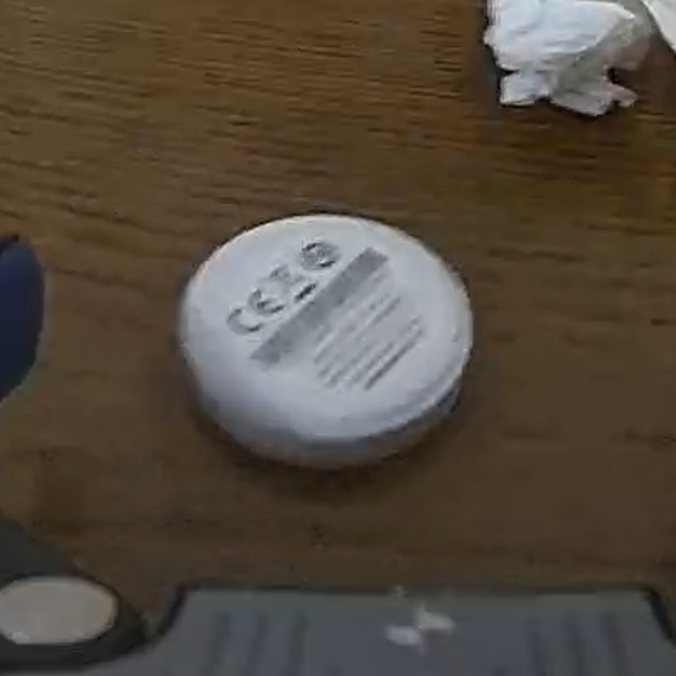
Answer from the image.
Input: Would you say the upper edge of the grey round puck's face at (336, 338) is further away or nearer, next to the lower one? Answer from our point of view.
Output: further away
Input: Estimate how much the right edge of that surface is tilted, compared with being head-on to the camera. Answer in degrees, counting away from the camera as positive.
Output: 2
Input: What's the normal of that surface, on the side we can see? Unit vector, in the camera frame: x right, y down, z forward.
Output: x=0.03, y=-0.57, z=-0.82
